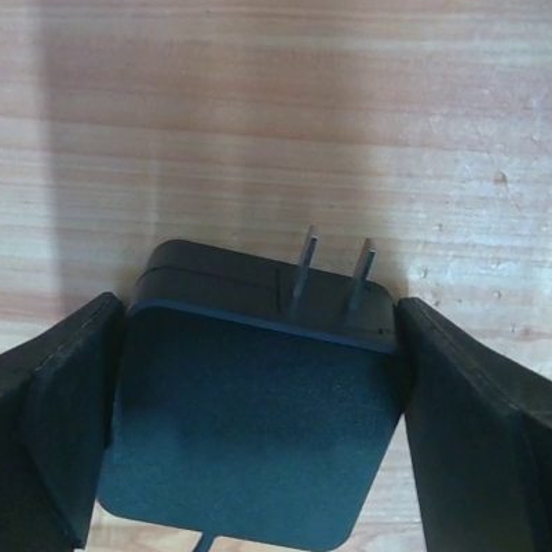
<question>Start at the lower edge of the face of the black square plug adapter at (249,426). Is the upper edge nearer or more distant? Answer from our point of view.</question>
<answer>Nearer.</answer>
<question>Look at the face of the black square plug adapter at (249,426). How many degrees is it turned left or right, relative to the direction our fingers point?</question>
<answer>0 deg.</answer>
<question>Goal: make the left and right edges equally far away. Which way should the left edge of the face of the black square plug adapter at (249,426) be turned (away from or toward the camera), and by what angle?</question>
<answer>Turn it toward the camera by 3 deg.</answer>
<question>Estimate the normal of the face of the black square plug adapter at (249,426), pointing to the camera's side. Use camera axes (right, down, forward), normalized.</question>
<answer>(0.00, 0.44, -0.90)</answer>
